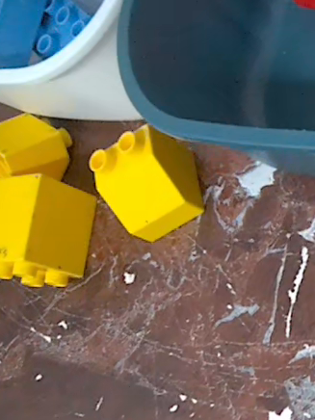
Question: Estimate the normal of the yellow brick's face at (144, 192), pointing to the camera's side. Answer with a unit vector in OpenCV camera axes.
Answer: [-0.39, 0.37, -0.84]

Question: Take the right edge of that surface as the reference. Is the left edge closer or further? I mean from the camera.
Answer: Further

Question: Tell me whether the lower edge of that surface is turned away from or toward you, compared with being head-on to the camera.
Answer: Away

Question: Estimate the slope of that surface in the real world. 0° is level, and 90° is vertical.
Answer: 44°

